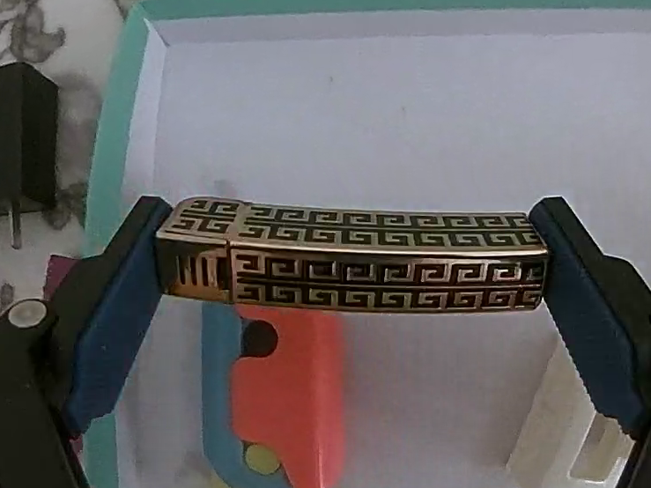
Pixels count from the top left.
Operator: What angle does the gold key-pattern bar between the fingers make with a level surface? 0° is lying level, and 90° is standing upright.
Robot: 0 deg
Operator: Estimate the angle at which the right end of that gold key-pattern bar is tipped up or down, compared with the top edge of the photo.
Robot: 3 deg down
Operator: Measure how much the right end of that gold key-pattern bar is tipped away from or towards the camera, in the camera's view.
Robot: 2 deg towards the camera
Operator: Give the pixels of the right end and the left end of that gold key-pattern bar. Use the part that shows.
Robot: column 549, row 262 and column 155, row 244
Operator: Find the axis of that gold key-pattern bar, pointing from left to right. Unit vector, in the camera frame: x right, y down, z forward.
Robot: (1.00, 0.06, -0.07)
